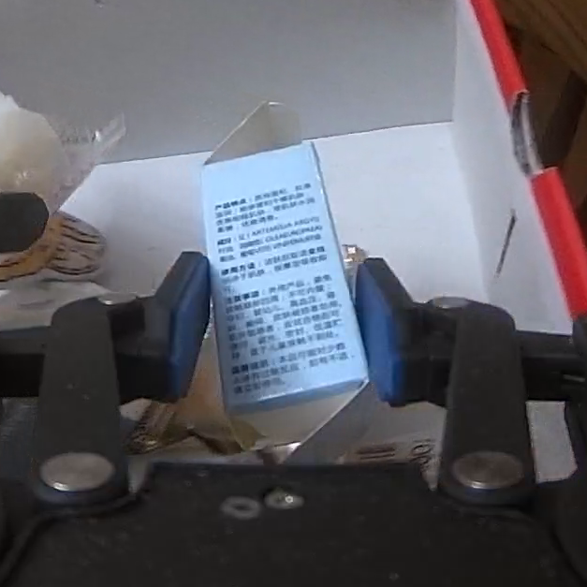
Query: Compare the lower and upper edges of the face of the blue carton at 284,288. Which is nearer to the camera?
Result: The lower edge
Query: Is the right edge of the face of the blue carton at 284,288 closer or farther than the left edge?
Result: Closer
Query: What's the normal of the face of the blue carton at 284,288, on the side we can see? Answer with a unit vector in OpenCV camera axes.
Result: x=-0.17, y=-0.47, z=-0.86
